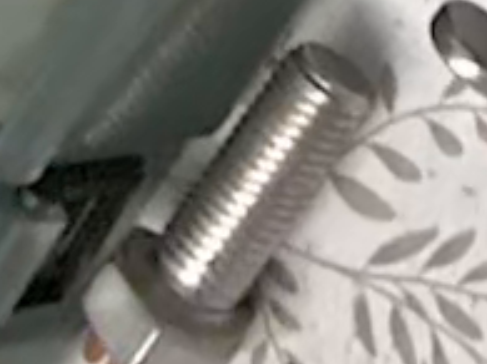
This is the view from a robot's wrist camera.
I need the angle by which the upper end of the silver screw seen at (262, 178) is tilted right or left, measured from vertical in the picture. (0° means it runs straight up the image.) 33° right
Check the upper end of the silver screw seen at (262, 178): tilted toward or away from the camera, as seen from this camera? toward the camera
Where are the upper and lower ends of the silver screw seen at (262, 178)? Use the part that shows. (345, 51) and (174, 313)
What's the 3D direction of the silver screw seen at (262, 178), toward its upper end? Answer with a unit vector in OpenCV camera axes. [0.53, -0.78, -0.34]
